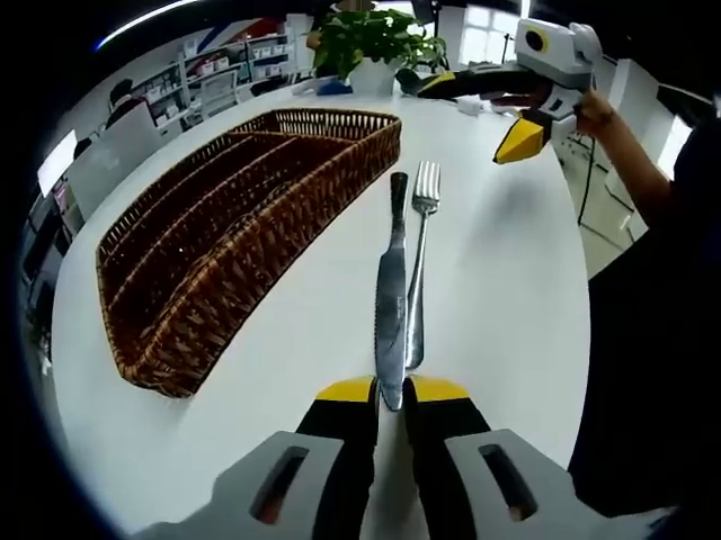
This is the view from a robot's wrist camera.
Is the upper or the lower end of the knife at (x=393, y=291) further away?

upper

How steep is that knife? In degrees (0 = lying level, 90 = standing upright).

0°

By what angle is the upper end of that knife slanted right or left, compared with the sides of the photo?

right by 3°

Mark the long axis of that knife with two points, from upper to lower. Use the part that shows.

(x=399, y=172) and (x=385, y=409)

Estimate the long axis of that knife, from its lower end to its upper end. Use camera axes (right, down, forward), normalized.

x=0.13, y=-0.78, z=0.61

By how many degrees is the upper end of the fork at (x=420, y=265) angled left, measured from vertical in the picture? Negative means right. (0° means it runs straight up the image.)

-5

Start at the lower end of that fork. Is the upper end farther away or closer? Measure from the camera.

farther away

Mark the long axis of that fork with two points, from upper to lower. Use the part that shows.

(x=427, y=161) and (x=408, y=368)

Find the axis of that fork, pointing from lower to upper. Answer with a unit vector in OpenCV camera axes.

x=0.22, y=-0.79, z=0.58

